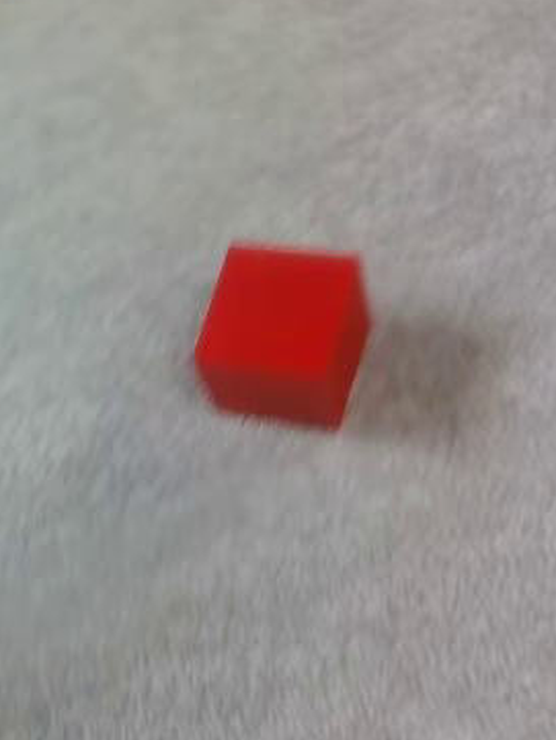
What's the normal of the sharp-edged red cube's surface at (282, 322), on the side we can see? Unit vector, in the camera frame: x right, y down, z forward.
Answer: [-0.20, -0.41, -0.89]
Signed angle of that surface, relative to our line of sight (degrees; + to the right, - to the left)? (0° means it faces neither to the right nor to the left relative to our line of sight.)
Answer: -13
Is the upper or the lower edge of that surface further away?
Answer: the upper edge
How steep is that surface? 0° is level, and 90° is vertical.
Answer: 2 deg
